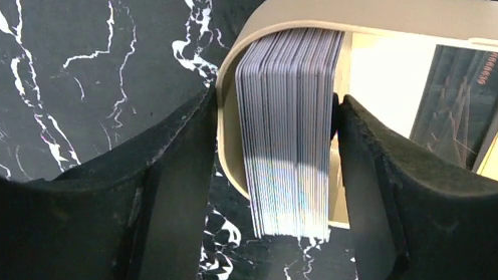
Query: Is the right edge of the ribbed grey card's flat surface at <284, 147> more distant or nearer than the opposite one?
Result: Nearer
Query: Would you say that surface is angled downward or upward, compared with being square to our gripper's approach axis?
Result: Up
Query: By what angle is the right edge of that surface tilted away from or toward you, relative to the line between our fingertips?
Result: Toward by 10°
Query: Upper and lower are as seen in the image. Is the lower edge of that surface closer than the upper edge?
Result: Nope
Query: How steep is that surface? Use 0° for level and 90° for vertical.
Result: 3°
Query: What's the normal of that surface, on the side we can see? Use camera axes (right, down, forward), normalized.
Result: x=-0.25, y=0.65, z=-0.72
